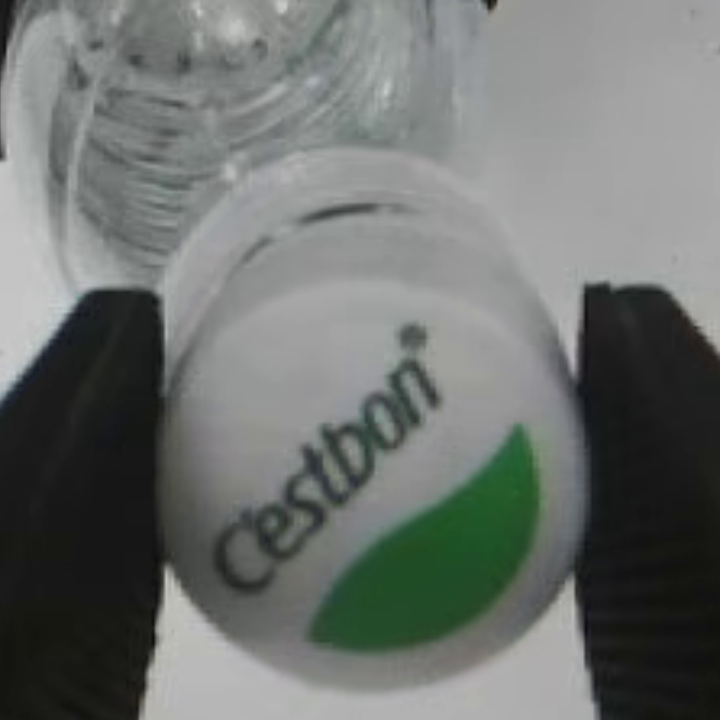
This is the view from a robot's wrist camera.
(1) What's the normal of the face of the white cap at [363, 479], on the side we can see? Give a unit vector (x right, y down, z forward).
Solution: [-0.02, 0.28, -0.96]
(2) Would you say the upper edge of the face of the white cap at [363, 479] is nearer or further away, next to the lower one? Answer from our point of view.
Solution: Nearer.
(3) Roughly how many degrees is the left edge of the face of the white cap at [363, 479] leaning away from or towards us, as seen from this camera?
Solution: Away from us by 1°.
